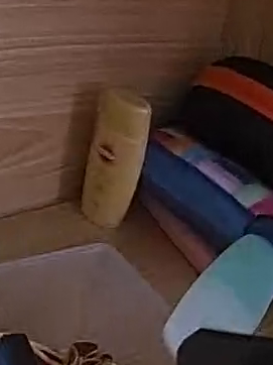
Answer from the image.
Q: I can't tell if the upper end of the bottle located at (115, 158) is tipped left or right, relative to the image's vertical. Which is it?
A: right
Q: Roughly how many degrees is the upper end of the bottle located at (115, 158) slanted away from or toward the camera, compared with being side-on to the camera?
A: 24 degrees toward the camera
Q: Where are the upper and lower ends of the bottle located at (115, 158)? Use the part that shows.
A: (128, 90) and (99, 226)
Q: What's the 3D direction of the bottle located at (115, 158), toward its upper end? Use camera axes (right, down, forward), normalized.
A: [0.22, -0.88, -0.43]
